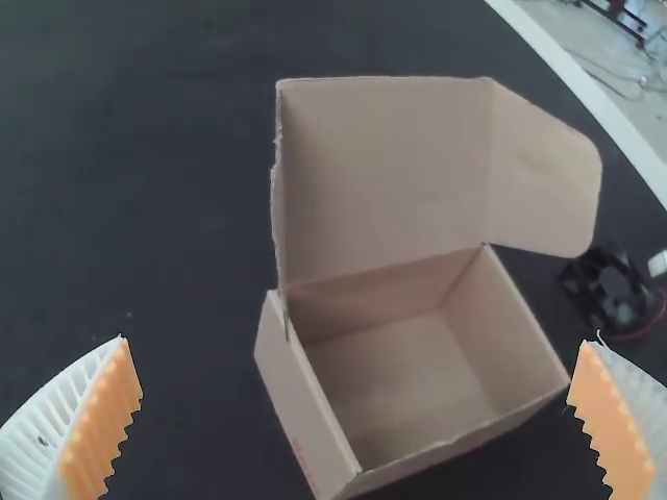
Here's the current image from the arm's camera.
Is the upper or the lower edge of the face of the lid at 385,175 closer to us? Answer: upper
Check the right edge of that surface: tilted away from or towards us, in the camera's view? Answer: away
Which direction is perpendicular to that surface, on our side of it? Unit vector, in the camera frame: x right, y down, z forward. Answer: (0.42, 0.39, -0.82)
